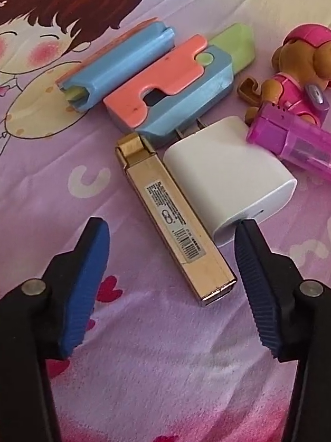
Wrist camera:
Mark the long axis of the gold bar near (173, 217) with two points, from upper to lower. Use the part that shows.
(126, 137) and (222, 296)
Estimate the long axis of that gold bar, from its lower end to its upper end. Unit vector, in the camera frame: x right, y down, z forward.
x=-0.46, y=-0.80, z=0.39
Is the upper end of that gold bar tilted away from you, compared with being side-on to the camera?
Yes
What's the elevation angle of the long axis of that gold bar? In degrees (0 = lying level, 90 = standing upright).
1 degree
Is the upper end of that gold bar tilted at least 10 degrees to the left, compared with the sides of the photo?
Yes
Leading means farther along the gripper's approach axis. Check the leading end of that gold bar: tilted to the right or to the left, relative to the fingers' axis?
Left
